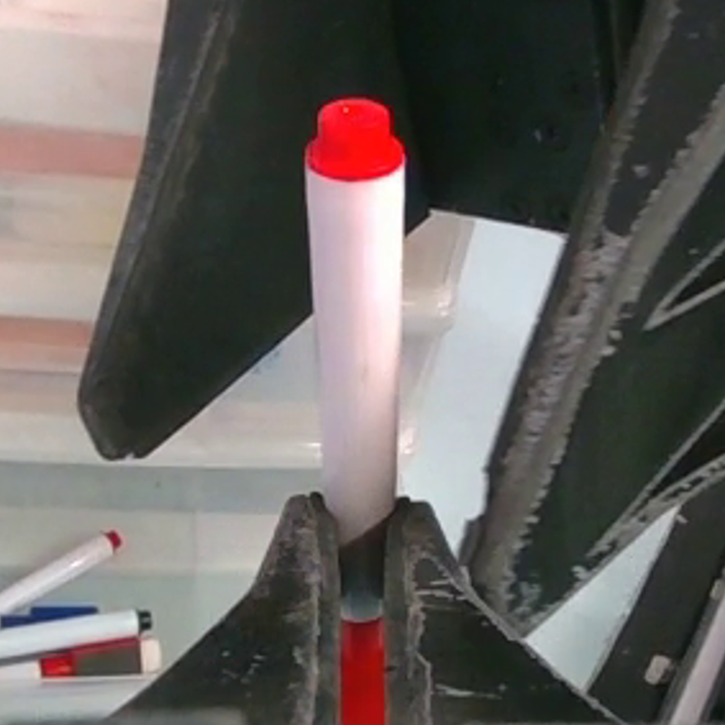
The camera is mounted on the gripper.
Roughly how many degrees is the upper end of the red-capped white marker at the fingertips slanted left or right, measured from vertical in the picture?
2 deg left
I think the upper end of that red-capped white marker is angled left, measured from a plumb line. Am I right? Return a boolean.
true
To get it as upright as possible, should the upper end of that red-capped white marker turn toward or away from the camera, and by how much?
turn it 7 deg toward the camera
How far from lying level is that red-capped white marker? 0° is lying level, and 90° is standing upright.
77 deg
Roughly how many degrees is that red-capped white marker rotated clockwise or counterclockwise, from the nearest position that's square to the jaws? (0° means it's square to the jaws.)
0 deg
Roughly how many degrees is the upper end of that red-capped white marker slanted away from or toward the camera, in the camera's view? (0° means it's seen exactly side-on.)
36 deg toward
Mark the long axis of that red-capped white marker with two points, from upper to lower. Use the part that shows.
(350,100) and (363,565)
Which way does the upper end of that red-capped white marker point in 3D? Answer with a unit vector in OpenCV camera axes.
[-0.02, -0.81, -0.58]
